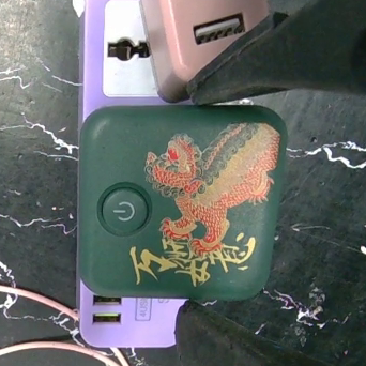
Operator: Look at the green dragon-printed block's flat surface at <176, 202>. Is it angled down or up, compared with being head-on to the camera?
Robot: Down
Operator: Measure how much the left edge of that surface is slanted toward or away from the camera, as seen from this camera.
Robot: Toward the camera by 11 deg
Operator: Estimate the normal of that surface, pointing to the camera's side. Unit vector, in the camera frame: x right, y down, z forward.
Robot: (0.20, 0.13, -0.97)
